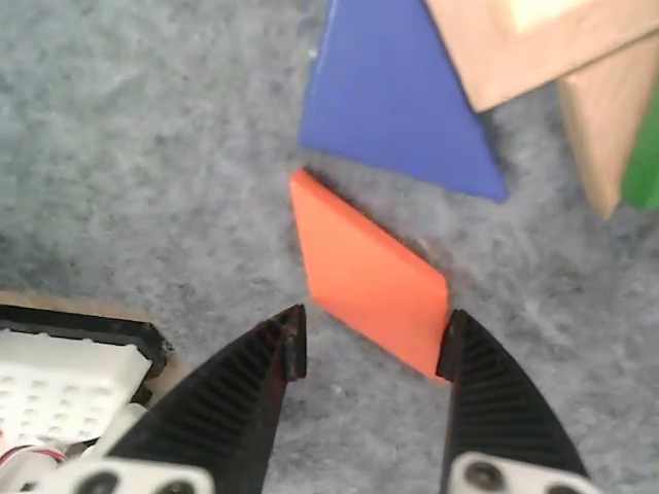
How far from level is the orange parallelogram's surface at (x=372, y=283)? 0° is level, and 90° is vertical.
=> 2°
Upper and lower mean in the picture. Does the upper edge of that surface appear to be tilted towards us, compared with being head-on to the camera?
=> yep
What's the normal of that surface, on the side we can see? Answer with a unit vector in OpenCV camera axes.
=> x=-0.15, y=0.54, z=-0.83
